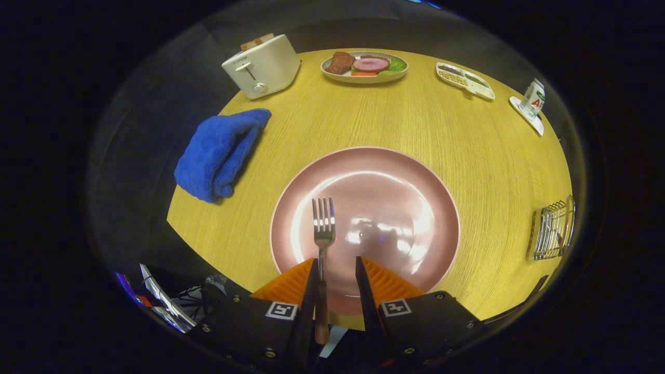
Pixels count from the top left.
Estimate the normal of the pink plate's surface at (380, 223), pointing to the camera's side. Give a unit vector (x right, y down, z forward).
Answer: x=-0.23, y=-0.31, z=-0.92
